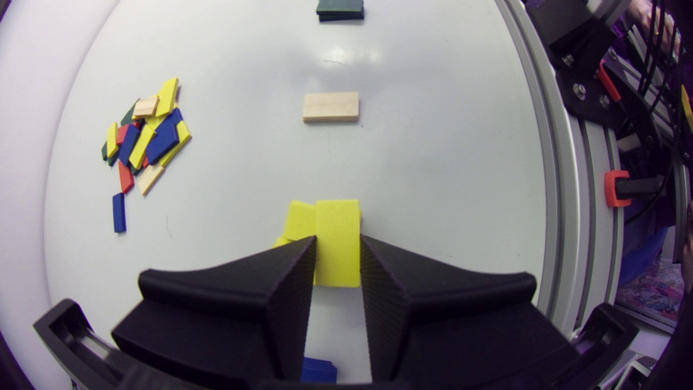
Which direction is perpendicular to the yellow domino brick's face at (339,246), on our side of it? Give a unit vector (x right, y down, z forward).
[-0.07, -0.15, -0.99]
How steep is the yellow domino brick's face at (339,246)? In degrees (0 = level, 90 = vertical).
2 degrees
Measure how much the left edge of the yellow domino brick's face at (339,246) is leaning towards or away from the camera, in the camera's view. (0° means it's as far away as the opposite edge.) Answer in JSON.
{"direction": "away", "degrees": 6}
